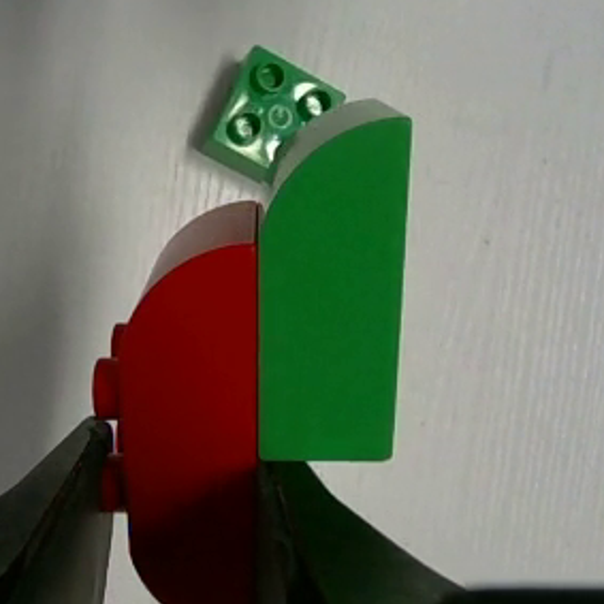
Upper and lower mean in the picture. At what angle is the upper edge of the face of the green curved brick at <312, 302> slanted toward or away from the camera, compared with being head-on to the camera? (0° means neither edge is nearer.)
14 degrees toward
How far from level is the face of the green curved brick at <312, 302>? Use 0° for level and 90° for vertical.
21 degrees
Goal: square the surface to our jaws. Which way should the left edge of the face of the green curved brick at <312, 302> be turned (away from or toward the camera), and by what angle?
turn it 3 degrees toward the camera
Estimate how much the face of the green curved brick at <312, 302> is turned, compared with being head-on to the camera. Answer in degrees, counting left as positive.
-3
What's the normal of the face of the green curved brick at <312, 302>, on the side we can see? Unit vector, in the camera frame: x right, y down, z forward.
[0.04, 0.24, -0.97]
